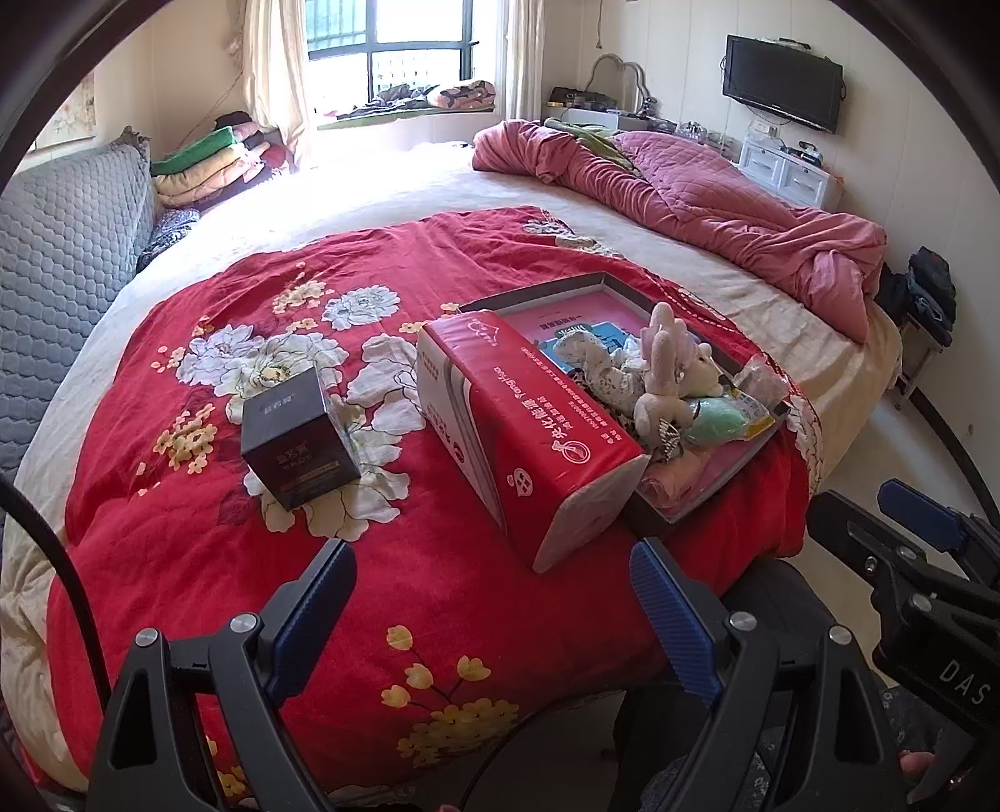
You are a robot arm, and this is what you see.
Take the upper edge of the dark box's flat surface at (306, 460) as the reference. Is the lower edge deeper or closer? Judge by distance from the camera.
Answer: deeper
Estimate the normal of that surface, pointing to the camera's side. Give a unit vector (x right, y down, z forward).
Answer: (0.49, 0.50, -0.71)
